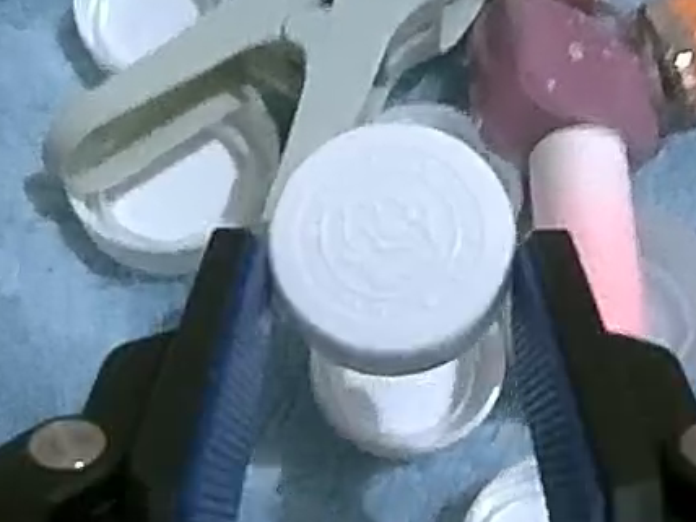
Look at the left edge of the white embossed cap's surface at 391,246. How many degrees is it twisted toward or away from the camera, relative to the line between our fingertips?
1° away from the camera
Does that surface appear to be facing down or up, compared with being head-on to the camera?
up
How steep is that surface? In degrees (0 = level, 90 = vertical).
10°
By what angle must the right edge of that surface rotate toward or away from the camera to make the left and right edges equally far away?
0°
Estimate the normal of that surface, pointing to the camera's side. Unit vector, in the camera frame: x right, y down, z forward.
(-0.04, -0.28, -0.96)
